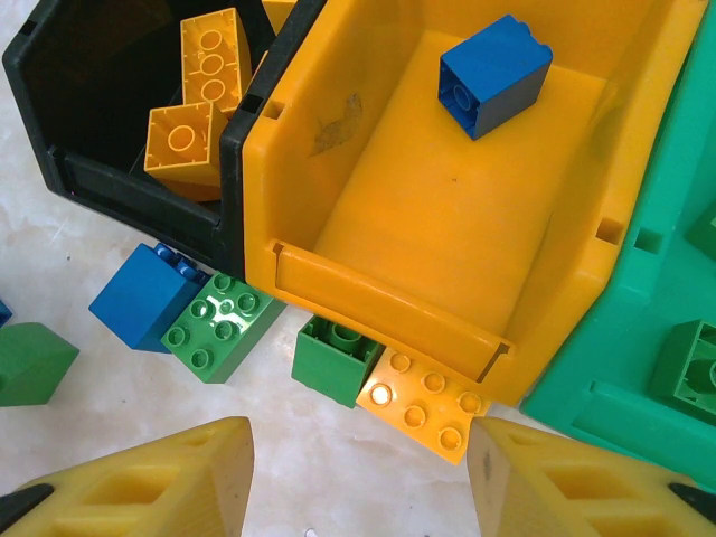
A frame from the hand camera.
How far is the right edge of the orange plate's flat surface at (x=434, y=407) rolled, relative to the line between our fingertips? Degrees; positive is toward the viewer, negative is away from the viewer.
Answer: 10
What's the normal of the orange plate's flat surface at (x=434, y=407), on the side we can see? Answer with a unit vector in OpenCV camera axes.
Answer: (-0.17, -0.22, -0.96)
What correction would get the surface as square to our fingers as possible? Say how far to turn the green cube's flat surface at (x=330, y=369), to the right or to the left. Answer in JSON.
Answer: {"turn": "right", "degrees": 25}
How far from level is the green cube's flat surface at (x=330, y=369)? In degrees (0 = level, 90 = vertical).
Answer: 43°
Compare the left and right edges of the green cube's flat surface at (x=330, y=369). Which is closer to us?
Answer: Right
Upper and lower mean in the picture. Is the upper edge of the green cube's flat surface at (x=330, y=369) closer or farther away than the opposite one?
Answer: Closer
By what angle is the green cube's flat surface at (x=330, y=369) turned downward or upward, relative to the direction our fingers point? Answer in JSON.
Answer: {"direction": "down", "degrees": 4}
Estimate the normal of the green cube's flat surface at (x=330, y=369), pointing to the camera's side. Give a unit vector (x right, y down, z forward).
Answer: (-0.41, 0.44, -0.80)
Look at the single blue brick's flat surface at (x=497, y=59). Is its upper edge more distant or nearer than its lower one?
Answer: More distant
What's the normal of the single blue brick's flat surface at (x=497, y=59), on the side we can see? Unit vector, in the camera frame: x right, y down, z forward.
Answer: (-0.14, -0.23, -0.96)
